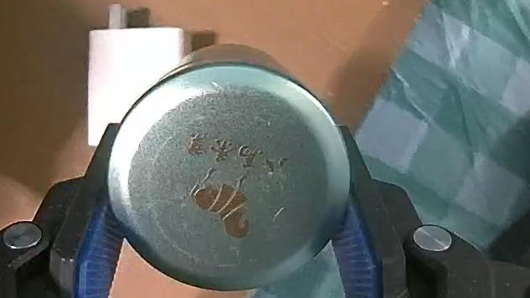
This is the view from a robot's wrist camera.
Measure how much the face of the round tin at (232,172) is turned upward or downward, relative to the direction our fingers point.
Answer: 25 degrees up
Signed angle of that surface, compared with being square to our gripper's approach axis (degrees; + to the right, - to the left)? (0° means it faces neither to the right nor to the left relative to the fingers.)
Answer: -3
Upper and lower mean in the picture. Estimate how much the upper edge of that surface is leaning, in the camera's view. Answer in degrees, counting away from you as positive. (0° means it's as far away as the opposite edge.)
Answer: -7
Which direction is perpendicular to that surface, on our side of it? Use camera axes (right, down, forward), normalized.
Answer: (0.03, 0.08, -1.00)
